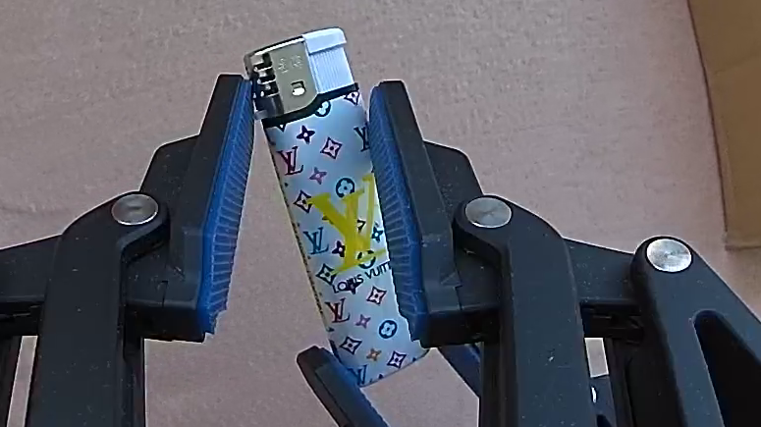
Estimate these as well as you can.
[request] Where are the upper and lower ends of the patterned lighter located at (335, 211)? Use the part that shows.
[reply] (297, 35) and (375, 383)
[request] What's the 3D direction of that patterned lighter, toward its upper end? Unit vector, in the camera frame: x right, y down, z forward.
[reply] [-0.20, -0.94, -0.28]
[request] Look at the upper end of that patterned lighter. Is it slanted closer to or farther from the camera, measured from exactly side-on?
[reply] Closer.
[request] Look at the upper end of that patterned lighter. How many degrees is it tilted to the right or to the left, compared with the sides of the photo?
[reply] 13 degrees left.
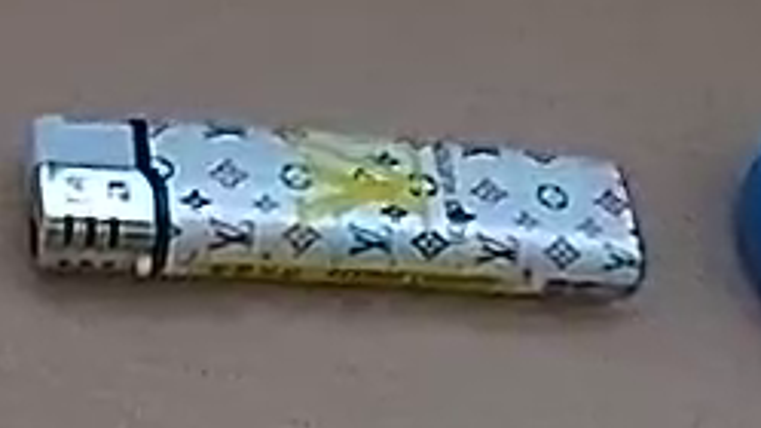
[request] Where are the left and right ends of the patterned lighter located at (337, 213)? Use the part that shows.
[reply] (24, 199) and (650, 239)
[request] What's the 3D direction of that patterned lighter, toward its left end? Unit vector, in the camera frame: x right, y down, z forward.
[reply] [-0.96, -0.07, -0.27]
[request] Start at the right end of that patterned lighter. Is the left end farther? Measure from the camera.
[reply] No.
